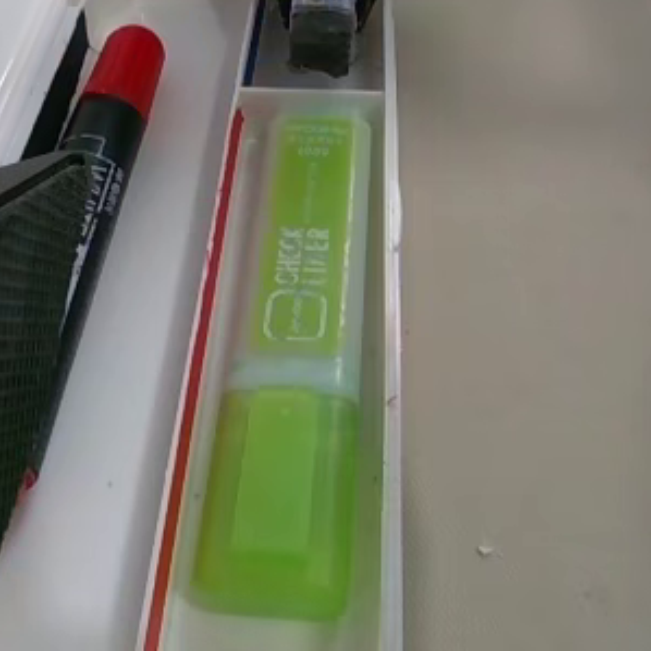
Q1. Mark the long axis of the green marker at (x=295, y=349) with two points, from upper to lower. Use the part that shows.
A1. (x=322, y=112) and (x=264, y=616)

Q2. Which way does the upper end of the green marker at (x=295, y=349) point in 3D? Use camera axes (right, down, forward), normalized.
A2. x=0.08, y=-0.86, z=0.50

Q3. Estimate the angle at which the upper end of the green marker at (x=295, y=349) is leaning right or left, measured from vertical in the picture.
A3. 7 deg right

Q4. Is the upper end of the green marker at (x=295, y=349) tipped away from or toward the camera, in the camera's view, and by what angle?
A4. 31 deg away from the camera

